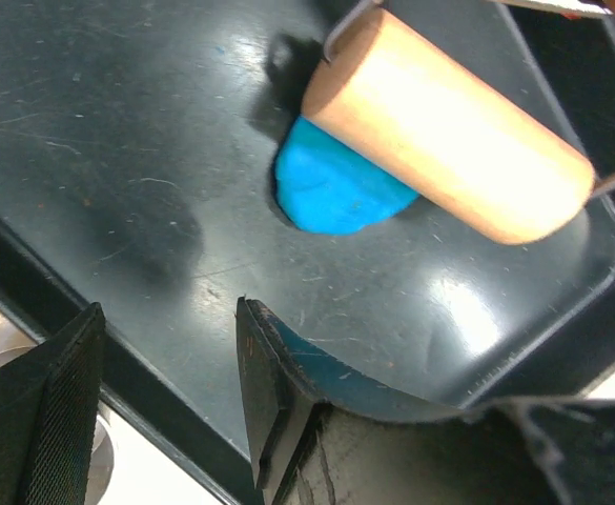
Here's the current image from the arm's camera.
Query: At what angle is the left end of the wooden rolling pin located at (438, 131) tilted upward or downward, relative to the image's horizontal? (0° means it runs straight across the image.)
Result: 36° up
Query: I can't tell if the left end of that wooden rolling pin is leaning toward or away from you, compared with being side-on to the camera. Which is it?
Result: toward
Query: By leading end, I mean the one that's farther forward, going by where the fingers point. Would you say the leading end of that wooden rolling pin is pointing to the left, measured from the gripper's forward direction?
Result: yes
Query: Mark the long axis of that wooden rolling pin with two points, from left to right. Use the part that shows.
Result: (327, 52) and (565, 223)
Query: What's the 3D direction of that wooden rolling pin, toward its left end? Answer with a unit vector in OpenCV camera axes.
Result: x=-0.77, y=-0.48, z=-0.41
